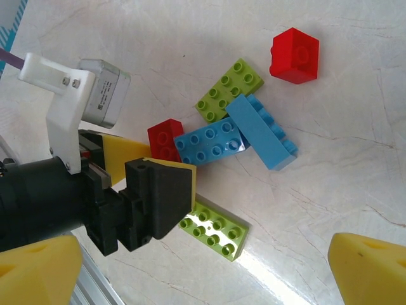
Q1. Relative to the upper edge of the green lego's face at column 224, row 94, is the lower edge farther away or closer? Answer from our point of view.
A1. Closer

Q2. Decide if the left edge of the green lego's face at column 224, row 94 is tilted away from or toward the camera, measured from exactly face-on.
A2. Away

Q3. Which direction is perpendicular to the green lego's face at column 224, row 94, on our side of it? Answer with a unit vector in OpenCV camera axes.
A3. (-0.48, -0.10, -0.87)

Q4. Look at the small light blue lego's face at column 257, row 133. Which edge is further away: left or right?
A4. Left

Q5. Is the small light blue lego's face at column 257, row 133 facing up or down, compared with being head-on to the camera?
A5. Up

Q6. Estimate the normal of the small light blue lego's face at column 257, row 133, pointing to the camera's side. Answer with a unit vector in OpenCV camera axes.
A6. (-0.47, -0.10, -0.88)

